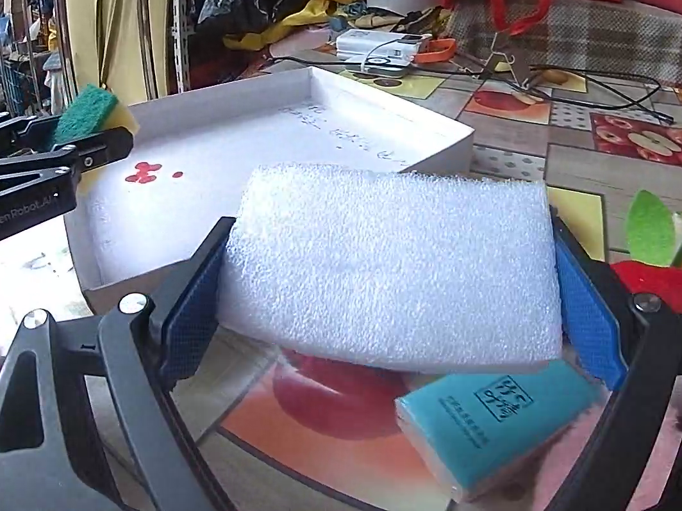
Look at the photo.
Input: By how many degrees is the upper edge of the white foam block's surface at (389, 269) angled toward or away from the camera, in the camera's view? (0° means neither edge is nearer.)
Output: 19° away from the camera.
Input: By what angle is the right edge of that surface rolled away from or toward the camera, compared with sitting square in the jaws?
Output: 1° toward the camera.
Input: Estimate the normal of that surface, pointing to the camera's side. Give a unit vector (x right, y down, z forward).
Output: x=-0.12, y=-0.35, z=-0.93
